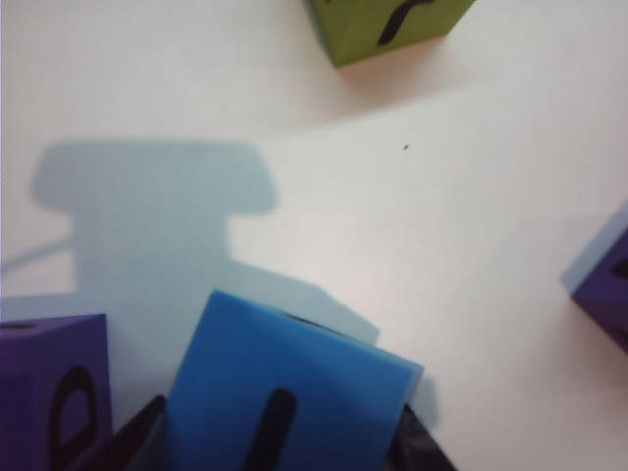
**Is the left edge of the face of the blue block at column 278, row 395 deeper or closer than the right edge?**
Deeper

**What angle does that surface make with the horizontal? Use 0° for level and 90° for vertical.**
20 deg

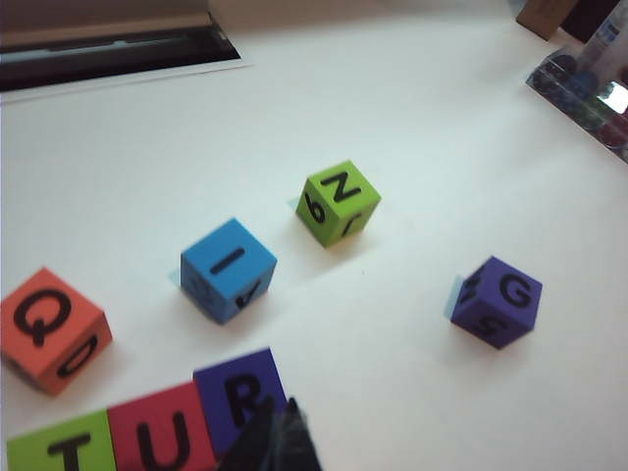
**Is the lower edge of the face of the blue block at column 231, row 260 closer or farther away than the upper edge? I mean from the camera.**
Closer

